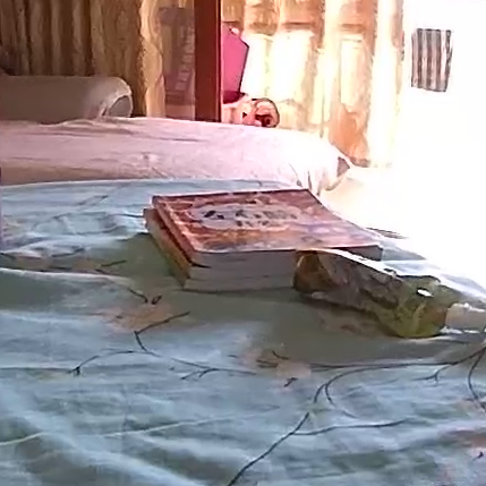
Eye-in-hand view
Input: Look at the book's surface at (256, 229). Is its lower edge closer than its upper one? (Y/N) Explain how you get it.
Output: Normal (right, down, forward): [0.07, -0.95, -0.30]
Result: Y
